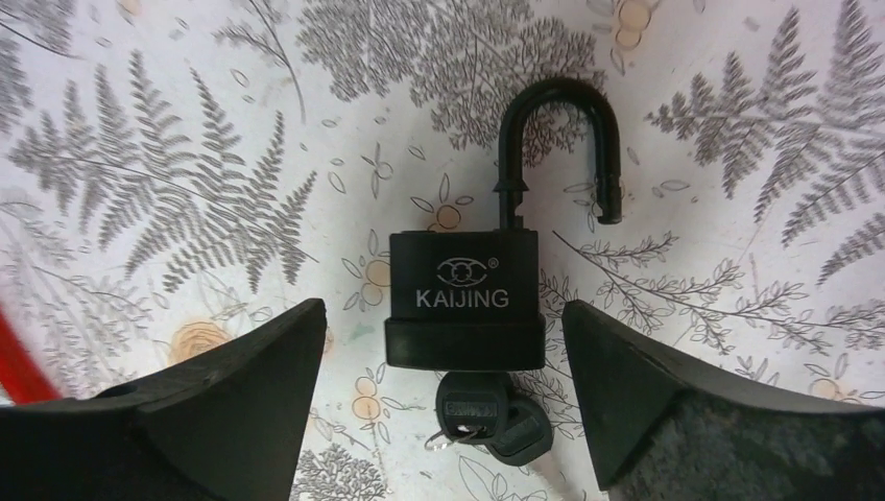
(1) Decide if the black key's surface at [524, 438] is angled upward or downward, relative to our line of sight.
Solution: Downward.
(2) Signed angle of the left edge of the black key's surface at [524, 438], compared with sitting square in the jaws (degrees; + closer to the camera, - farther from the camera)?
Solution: -6
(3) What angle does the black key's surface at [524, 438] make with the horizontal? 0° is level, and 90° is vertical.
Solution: 5°.
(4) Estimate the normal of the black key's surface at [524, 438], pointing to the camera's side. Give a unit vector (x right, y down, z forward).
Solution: x=-0.12, y=0.20, z=-0.97
